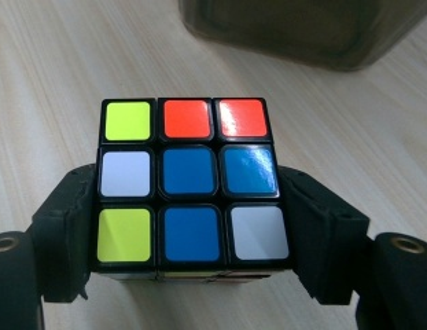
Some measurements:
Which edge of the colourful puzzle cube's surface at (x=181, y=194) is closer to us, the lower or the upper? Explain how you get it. Normal (right, down, forward): (0.15, -0.37, -0.92)
Result: the lower edge
